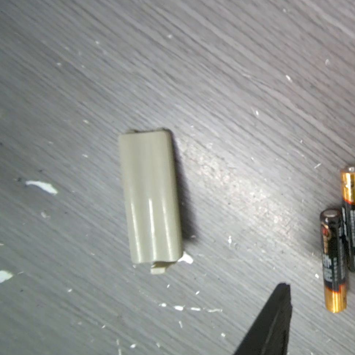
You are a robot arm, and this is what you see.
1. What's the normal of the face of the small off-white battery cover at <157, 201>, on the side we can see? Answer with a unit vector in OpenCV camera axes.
[-0.50, 0.10, -0.86]
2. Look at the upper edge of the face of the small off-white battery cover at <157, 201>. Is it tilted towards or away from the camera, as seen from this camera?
towards the camera
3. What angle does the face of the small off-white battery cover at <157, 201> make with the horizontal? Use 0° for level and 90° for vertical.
12 degrees
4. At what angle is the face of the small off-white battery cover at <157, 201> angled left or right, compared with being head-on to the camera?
left by 33 degrees
